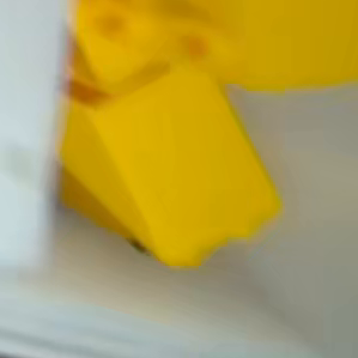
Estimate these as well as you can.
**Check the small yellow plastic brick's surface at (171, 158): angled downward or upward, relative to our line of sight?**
down

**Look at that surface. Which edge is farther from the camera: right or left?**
right

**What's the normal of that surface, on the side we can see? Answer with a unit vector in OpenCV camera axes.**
x=0.67, y=0.31, z=-0.67

